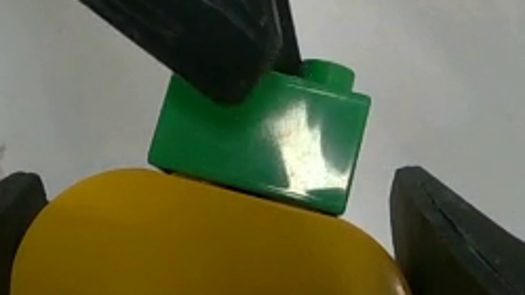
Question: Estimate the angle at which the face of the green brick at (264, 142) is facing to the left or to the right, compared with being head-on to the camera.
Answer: 1 deg left

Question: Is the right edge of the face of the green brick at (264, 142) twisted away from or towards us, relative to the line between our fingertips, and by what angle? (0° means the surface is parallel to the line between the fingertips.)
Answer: 2 deg towards

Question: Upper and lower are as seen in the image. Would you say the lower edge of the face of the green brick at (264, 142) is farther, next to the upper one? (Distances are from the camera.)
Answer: Nope

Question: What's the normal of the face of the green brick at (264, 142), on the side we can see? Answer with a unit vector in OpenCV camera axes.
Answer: [-0.02, -0.15, -0.99]

